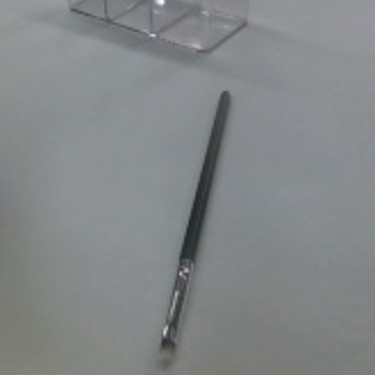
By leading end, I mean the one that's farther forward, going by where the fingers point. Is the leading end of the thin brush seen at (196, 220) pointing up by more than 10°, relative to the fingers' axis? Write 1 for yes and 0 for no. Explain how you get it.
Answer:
Ends: upper (226, 92); lower (163, 364)
Axis, lower to upper (right, down, forward): (0.19, -0.71, 0.68)
Fingers: (-0.02, -0.45, 0.89)
Result: 1
